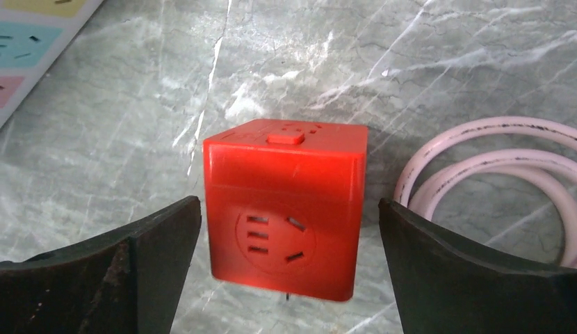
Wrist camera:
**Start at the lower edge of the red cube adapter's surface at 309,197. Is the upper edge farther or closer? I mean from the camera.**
Closer

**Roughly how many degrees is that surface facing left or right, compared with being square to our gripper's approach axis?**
15° left

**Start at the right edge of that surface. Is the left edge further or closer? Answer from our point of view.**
Further

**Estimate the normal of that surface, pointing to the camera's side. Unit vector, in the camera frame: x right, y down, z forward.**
x=-0.26, y=0.29, z=-0.92

